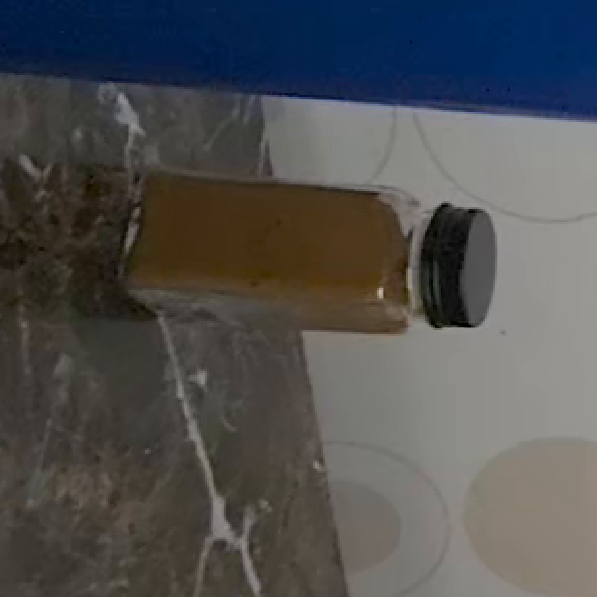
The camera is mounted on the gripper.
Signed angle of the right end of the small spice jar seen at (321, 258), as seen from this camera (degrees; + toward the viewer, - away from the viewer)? 18
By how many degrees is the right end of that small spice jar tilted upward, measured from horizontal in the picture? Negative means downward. -6
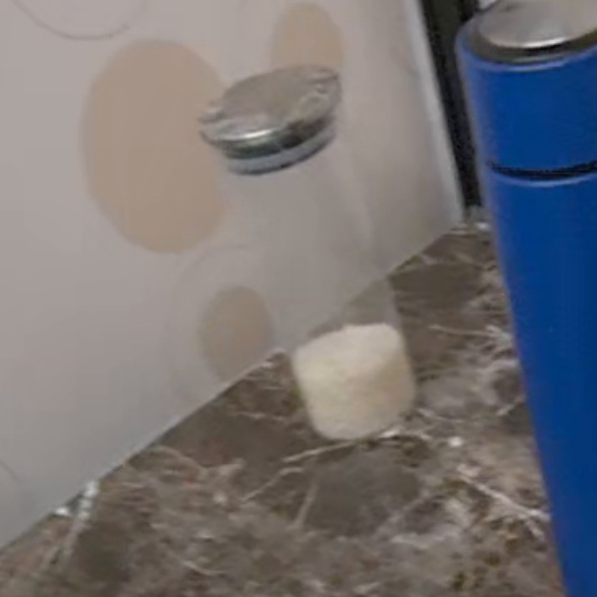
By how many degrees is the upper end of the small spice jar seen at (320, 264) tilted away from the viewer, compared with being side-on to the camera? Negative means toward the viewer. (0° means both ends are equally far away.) -28
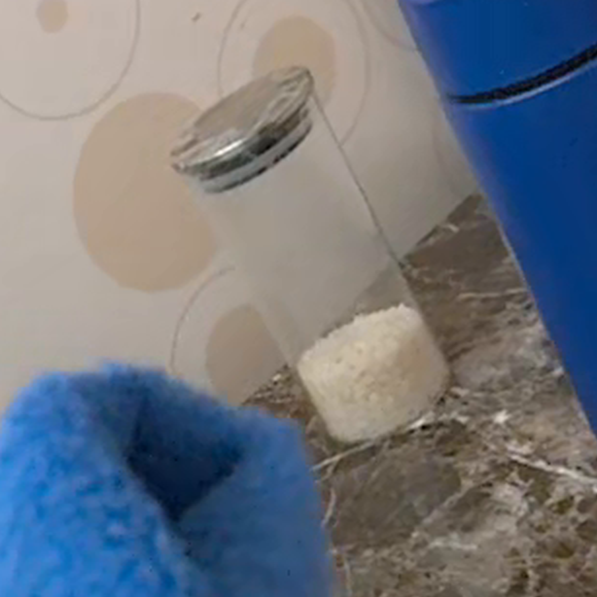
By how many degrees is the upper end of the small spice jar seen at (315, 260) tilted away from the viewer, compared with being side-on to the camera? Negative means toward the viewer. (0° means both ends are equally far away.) -26
